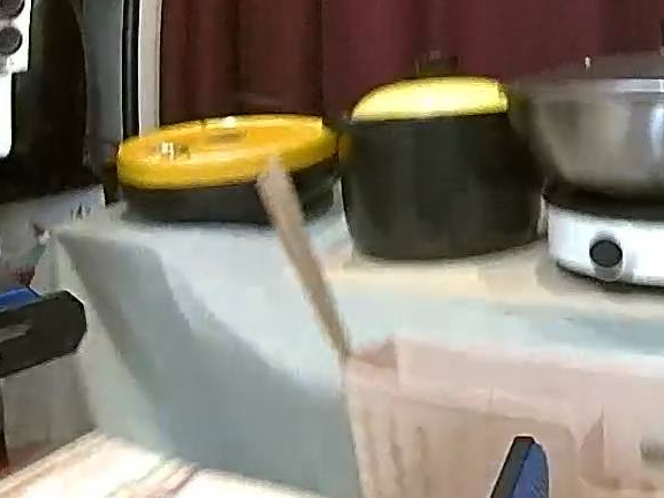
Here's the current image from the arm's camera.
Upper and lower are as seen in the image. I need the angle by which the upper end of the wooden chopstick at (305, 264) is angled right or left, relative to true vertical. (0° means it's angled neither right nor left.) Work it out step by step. Ends: upper (265, 161); lower (350, 365)
Axis, lower to upper (right, down, forward): [-0.39, -0.91, -0.15]
Up: [-0.08, -0.98, -0.19]
Result: Left by 18 degrees.
